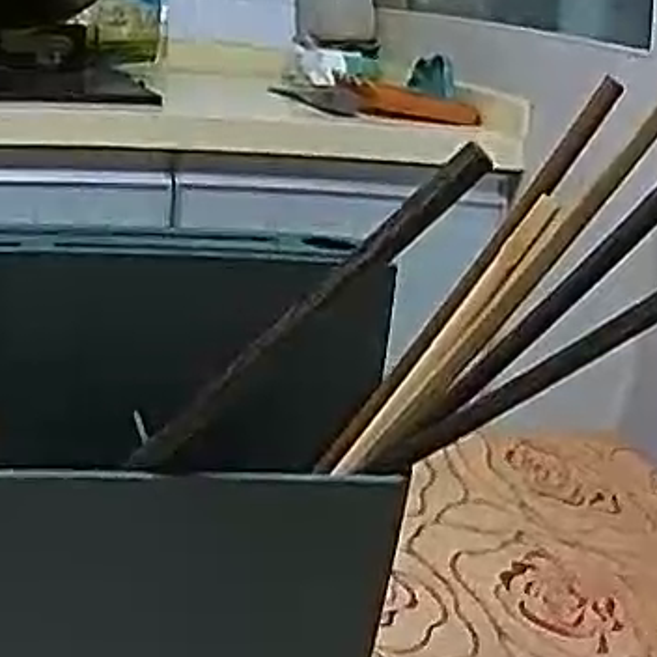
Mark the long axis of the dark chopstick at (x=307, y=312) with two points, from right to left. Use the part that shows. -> (x=482, y=148) and (x=127, y=473)
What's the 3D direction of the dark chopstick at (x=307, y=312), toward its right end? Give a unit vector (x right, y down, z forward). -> (0.72, -0.62, -0.31)
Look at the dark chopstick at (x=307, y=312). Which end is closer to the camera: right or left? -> right
